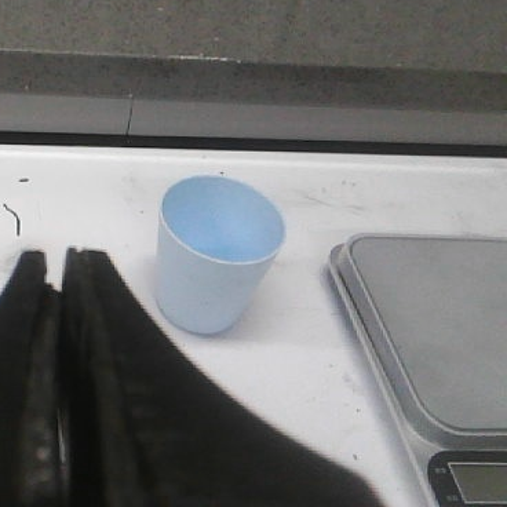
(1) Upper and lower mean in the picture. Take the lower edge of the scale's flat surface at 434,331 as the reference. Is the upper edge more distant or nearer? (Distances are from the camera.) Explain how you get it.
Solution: Normal (right, down, forward): x=0.23, y=-0.66, z=-0.71
Result: More distant
